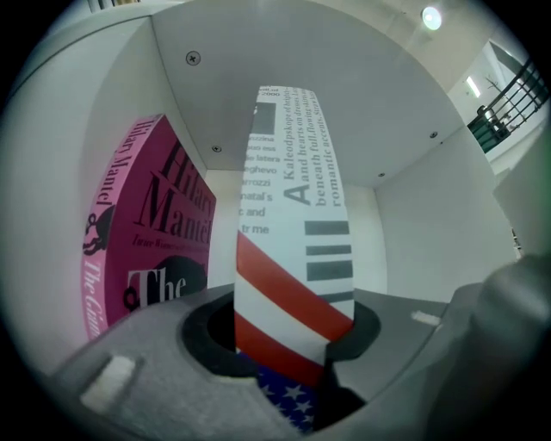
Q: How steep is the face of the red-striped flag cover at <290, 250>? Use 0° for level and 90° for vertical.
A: 89°
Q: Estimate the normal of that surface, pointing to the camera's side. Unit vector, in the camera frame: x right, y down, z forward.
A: x=0.03, y=-0.26, z=-0.96
